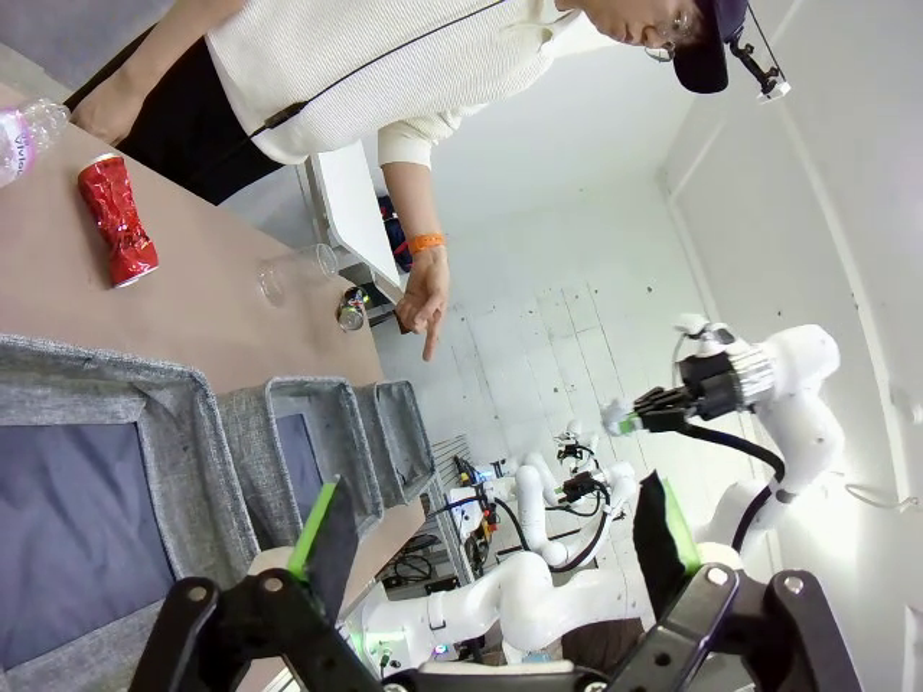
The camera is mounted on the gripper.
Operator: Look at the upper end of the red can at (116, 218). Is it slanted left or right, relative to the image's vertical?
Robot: Left
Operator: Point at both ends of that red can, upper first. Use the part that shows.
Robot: (94, 159) and (140, 277)
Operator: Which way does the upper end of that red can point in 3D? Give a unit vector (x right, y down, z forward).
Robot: x=-0.40, y=-0.88, z=-0.25
